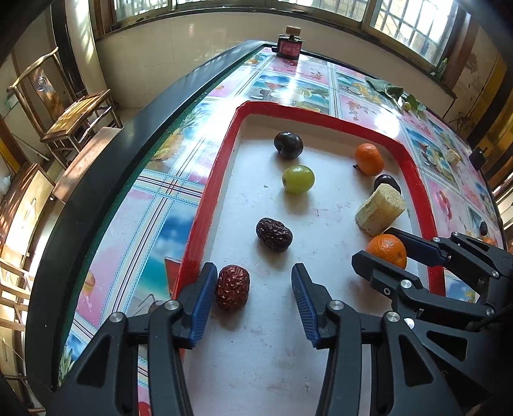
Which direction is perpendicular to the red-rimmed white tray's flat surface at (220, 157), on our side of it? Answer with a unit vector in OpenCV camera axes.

(0.13, -0.48, -0.87)

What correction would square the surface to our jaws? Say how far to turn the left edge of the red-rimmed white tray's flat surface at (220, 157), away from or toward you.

Turn it away from me by 6°

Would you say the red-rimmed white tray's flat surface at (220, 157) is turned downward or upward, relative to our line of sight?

Upward

